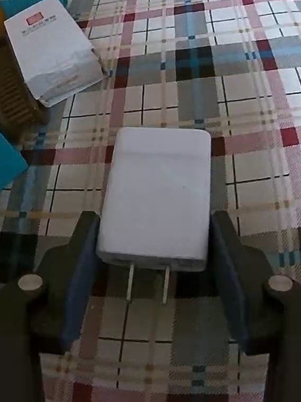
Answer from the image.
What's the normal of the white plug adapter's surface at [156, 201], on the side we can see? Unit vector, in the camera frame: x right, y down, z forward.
x=-0.09, y=-0.37, z=-0.93
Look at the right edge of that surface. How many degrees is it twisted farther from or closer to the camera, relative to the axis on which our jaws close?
Closer by 5 degrees
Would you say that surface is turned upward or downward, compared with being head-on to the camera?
Up
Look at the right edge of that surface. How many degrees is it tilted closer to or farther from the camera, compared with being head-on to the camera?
Closer by 4 degrees
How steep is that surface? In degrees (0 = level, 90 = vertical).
6 degrees
